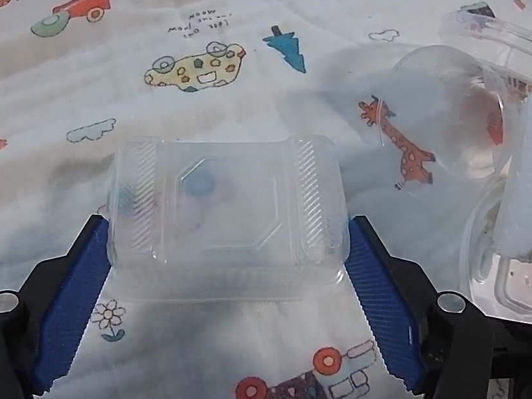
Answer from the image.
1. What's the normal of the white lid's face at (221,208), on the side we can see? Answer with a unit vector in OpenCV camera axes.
x=0.16, y=-0.37, z=-0.92
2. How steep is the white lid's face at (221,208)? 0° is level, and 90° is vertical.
0 deg
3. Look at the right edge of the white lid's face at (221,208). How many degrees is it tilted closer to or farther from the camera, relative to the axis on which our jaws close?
4 deg farther from the camera
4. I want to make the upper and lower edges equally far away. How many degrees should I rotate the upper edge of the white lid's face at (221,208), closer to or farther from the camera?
Turn it 20 deg closer to the camera
